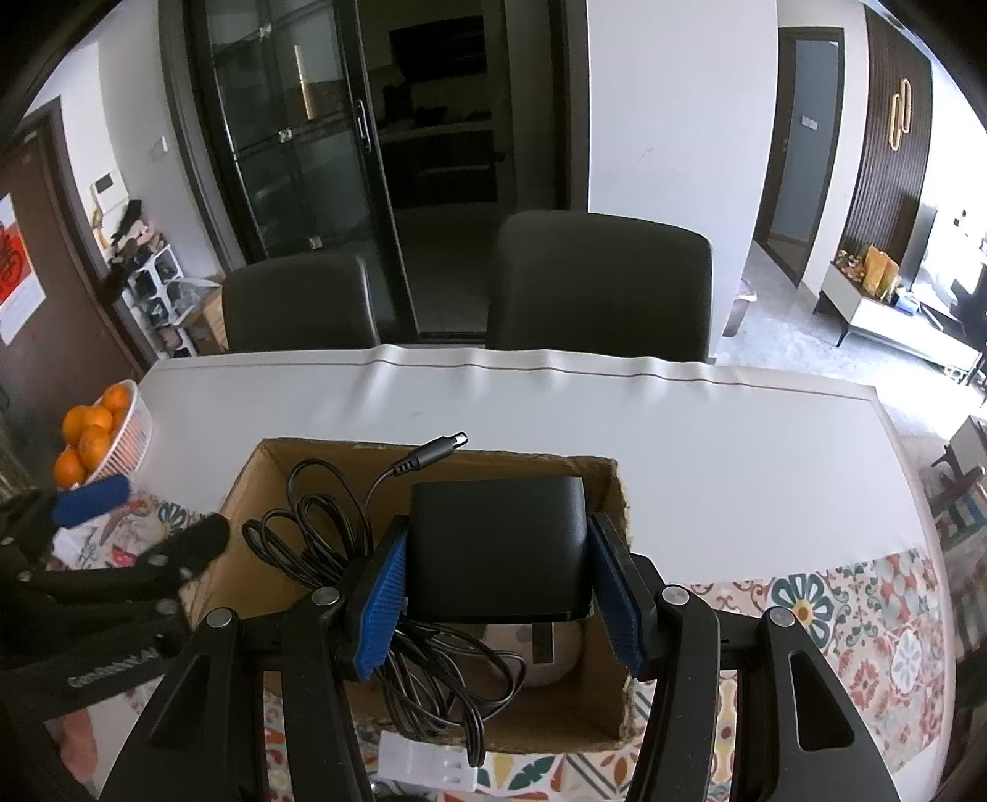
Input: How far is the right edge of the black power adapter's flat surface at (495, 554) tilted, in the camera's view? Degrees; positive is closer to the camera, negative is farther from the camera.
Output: 4
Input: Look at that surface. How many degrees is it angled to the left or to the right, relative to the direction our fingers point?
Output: Left by 4 degrees.
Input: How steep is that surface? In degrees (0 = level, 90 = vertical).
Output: 21 degrees.
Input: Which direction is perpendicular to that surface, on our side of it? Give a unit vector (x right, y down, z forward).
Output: [-0.07, -0.37, -0.93]
